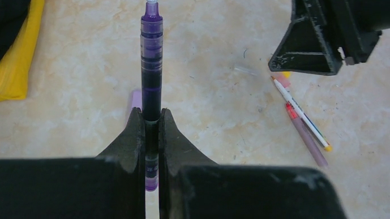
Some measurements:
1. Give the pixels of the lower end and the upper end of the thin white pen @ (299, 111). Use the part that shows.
(331, 150) and (271, 77)
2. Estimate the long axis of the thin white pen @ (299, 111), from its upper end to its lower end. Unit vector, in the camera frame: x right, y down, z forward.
x=0.52, y=0.83, z=-0.19
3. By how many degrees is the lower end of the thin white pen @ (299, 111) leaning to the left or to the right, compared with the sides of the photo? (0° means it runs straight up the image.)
39° right
